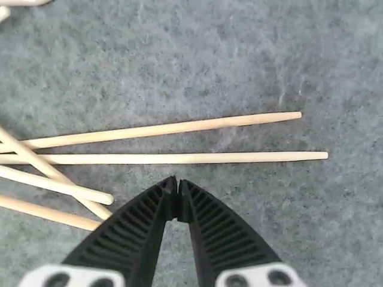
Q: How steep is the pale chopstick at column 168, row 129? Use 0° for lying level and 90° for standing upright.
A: 0°
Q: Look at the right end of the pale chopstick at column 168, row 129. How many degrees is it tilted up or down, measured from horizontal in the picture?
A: up by 6°
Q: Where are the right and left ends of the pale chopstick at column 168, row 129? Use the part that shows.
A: column 301, row 114 and column 21, row 145
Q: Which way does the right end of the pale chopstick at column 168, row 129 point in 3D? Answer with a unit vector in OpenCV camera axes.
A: [0.99, -0.11, 0.01]
